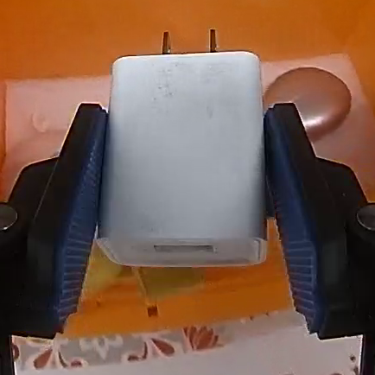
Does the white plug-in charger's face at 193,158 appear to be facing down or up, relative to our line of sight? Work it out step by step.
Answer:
Normal (right, down, forward): x=-0.05, y=-0.11, z=-0.99
Result: Up.
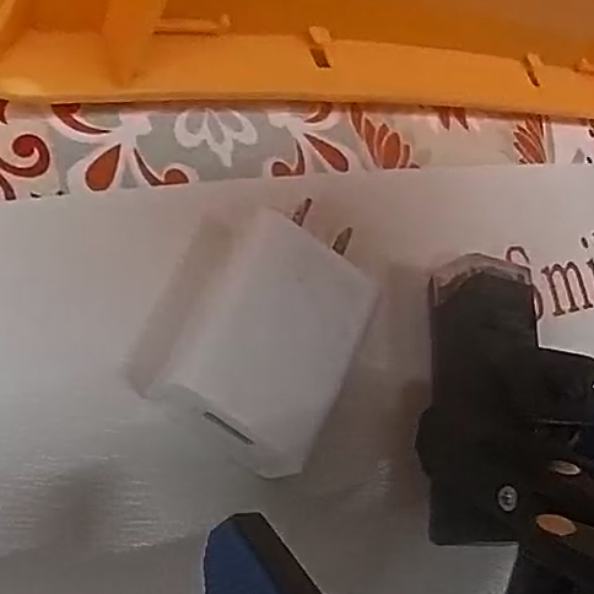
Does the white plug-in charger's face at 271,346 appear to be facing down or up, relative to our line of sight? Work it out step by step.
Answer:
Normal (right, down, forward): x=0.46, y=-0.27, z=-0.84
Result: Up.
